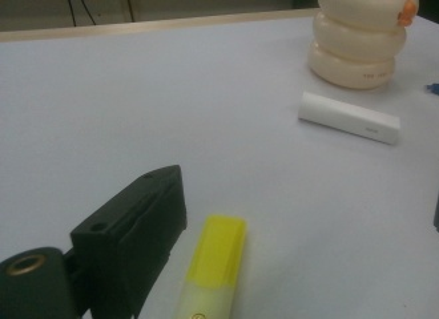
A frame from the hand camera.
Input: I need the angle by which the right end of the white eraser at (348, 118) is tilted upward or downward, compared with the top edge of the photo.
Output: 16° down
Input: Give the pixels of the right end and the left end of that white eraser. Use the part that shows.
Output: (399, 133) and (300, 104)
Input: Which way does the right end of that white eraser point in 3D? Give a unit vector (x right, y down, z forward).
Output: (0.90, 0.30, -0.31)
